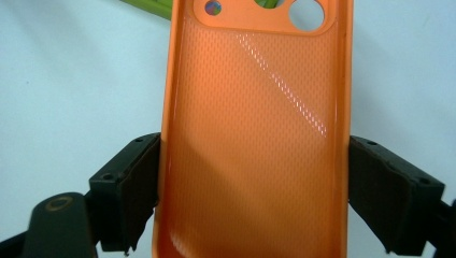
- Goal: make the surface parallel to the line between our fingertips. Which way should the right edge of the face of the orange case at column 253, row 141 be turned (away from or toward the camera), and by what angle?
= turn it 1 degree away from the camera
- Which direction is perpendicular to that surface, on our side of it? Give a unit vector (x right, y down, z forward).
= (-0.01, -0.09, -1.00)
